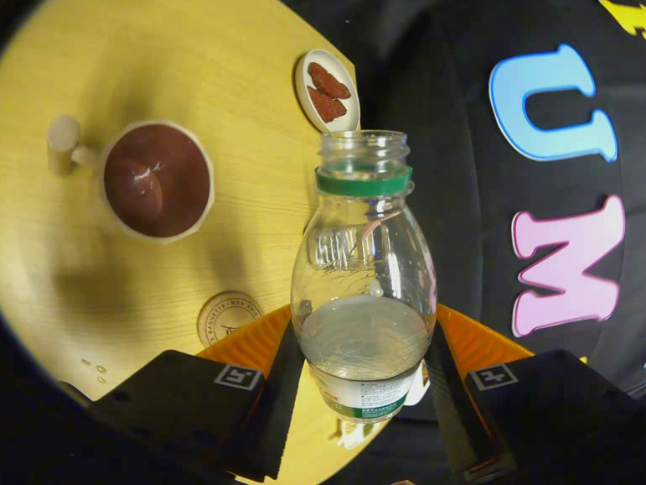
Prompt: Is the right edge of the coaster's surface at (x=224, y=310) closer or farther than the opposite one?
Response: Farther

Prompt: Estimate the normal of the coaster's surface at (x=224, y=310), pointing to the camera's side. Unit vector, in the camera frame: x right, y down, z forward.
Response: [0.80, -0.03, -0.59]

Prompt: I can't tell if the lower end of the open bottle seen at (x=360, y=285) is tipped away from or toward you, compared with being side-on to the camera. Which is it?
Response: Away

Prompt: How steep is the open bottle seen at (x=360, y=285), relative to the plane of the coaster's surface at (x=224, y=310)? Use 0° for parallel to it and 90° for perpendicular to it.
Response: 11 degrees

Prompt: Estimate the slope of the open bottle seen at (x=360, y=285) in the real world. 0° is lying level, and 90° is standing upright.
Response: 12 degrees

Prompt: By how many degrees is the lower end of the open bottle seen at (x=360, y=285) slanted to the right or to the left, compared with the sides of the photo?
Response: 2 degrees left

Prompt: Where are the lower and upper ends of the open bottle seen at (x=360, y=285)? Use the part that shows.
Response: (x=356, y=434) and (x=367, y=130)

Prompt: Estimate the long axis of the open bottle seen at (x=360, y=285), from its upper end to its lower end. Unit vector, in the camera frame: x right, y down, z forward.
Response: [-0.01, 0.97, 0.24]

